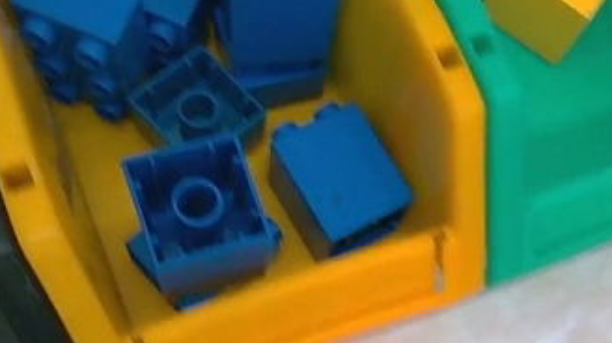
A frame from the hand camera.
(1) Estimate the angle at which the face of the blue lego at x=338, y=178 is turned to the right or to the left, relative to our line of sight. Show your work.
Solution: Normal (right, down, forward): (0.05, -0.41, -0.91)
Result: Right by 6 degrees
